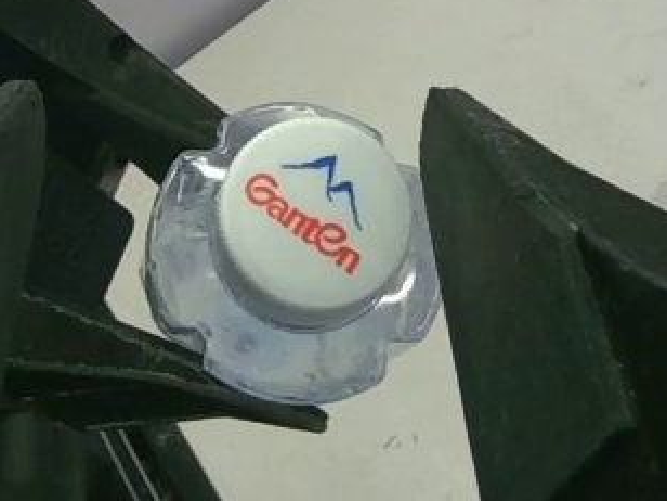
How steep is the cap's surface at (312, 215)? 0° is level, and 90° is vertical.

27 degrees

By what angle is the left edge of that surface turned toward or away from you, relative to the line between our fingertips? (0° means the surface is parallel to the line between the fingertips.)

toward by 1 degree

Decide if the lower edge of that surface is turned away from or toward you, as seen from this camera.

toward

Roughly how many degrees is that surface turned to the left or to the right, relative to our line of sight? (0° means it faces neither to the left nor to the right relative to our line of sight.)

right by 5 degrees

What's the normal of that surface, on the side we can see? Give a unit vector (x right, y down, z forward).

[0.11, -0.11, -0.99]

